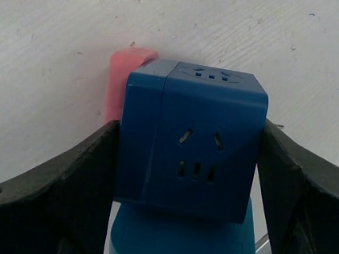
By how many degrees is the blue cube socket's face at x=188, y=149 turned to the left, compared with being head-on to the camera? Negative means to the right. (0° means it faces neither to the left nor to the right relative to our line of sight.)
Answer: 5
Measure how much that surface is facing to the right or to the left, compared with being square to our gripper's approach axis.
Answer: to the left by 3°
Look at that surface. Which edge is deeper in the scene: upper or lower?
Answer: the lower edge
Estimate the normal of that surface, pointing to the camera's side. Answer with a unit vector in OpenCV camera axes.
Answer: [-0.14, 0.30, -0.94]
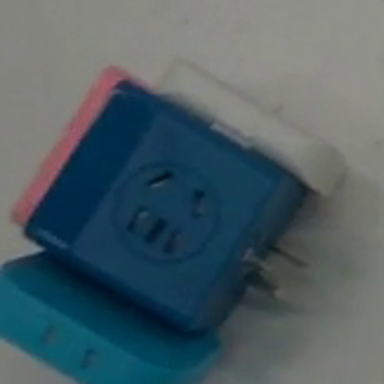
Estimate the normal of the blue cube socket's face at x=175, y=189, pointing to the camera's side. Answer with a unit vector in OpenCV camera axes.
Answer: [-0.17, -0.13, -0.98]
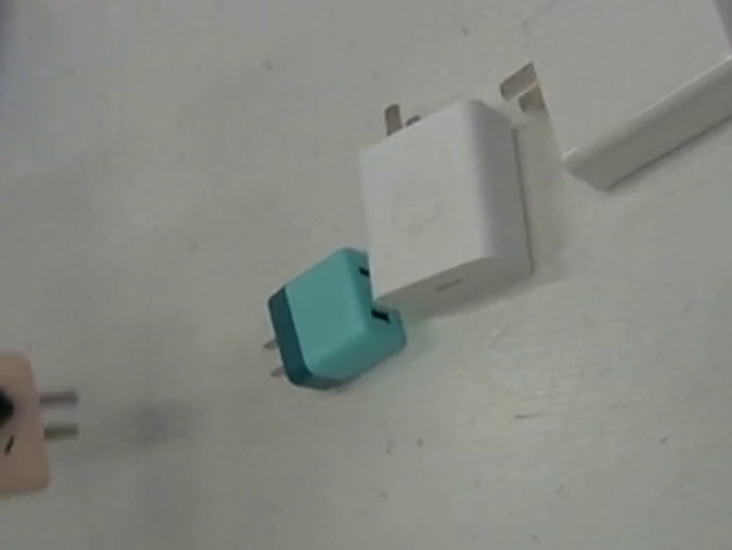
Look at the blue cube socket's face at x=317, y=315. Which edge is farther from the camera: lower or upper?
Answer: the upper edge
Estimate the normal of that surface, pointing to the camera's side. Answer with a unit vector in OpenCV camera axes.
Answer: [-0.61, -0.21, -0.76]
